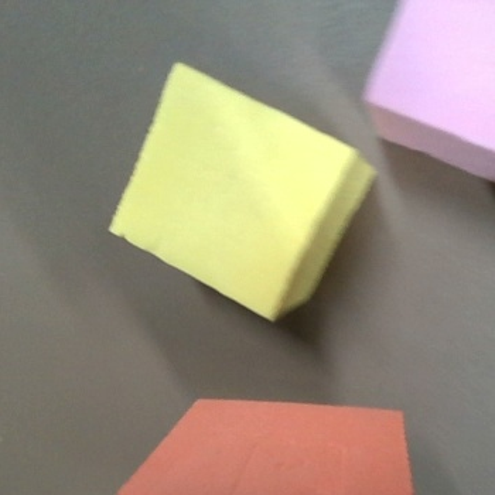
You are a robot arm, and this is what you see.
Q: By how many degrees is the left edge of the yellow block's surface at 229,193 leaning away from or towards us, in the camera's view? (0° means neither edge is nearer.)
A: 20° away from us
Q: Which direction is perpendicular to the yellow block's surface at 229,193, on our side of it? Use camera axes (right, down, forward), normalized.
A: [-0.31, 0.02, -0.95]
